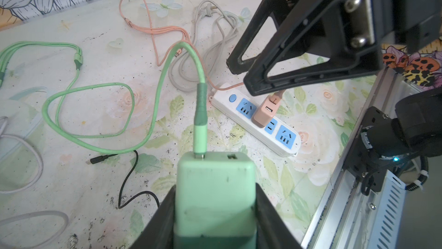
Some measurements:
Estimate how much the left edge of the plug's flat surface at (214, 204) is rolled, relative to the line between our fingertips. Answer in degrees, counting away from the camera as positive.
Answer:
-1
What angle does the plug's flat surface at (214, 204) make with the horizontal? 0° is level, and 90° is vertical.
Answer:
24 deg
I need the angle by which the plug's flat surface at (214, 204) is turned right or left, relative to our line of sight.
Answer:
2 deg right
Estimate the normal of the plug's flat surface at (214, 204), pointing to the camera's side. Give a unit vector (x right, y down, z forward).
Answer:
[0.07, 0.02, -1.00]
